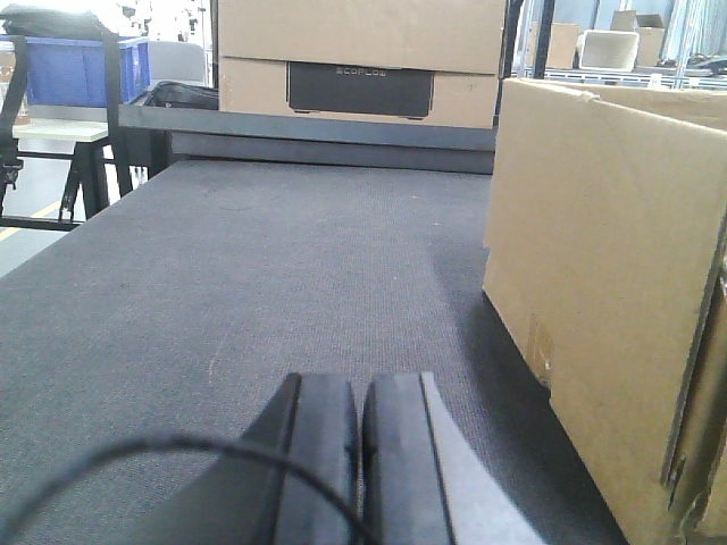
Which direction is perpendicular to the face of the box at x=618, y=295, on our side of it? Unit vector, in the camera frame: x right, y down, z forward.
x=-1.00, y=0.02, z=-0.04
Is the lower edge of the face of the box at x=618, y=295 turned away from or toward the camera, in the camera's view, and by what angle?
away by 5°
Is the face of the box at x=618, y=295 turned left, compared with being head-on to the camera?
yep
